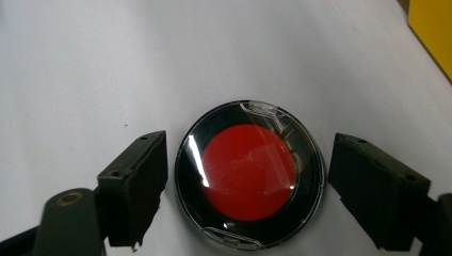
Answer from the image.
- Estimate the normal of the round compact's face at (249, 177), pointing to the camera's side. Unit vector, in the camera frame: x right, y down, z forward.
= x=-0.04, y=-0.20, z=-0.98
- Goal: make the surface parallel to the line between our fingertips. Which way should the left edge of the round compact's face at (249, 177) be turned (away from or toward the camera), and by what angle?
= Turn it 3° toward the camera.
